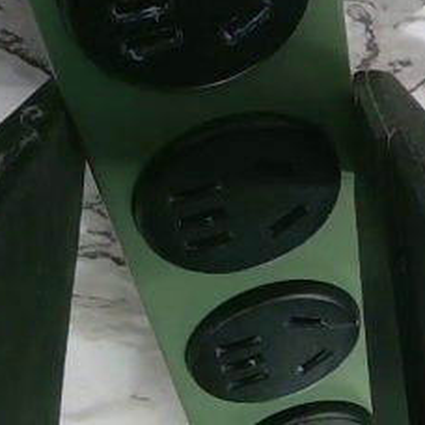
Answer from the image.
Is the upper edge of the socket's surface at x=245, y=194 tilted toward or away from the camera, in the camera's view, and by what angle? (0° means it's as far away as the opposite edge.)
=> Toward by 46°.
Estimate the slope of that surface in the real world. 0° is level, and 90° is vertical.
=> 1°.
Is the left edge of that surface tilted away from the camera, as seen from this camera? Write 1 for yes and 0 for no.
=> 0
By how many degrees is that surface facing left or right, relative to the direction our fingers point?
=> Right by 13°.
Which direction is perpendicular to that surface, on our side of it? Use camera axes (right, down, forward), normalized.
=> x=0.17, y=0.72, z=-0.67
